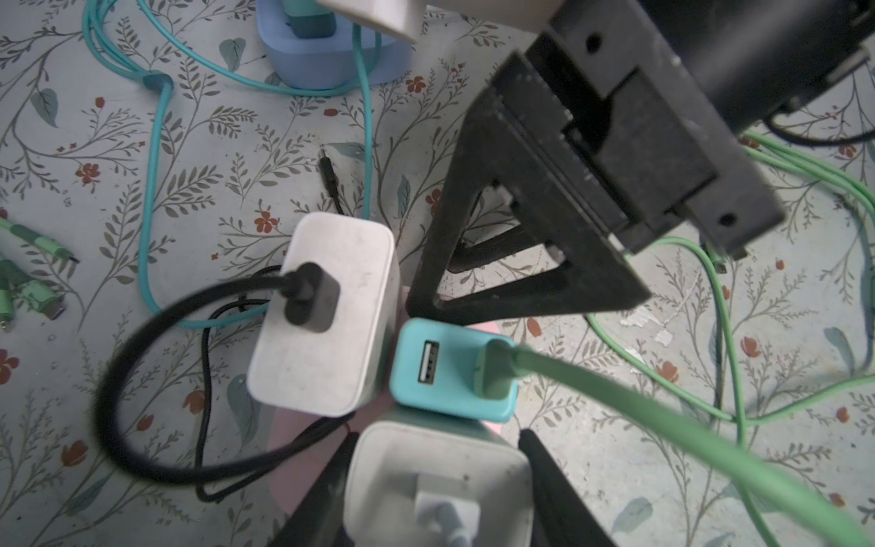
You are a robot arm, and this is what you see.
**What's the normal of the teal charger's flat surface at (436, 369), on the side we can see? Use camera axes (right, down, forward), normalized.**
(-0.01, -0.30, -0.96)

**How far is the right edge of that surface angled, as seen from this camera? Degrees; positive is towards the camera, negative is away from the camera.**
1

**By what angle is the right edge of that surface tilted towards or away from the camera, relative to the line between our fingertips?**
towards by 1 deg

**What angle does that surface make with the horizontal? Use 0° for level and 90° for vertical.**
4 deg

